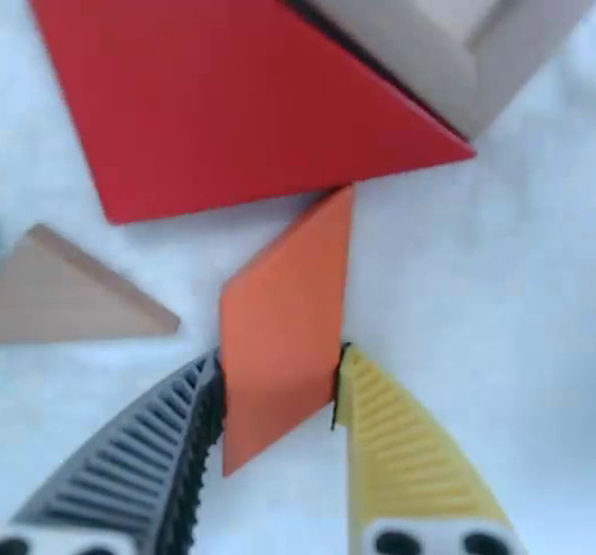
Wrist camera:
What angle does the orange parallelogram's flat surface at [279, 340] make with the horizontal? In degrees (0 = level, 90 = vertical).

11 degrees

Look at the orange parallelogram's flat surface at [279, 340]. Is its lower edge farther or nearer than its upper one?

farther

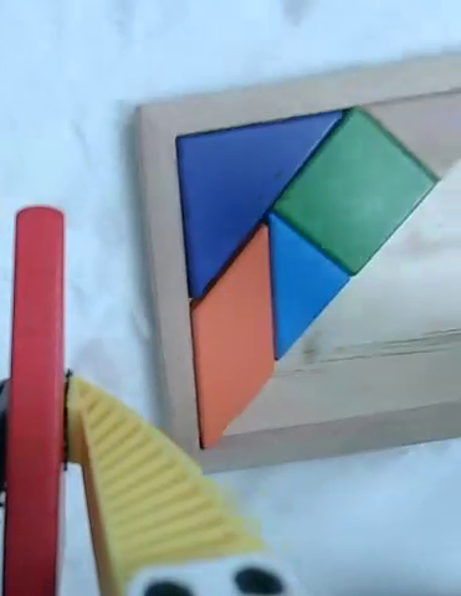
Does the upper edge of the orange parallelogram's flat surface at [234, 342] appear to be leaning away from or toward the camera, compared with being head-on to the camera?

toward

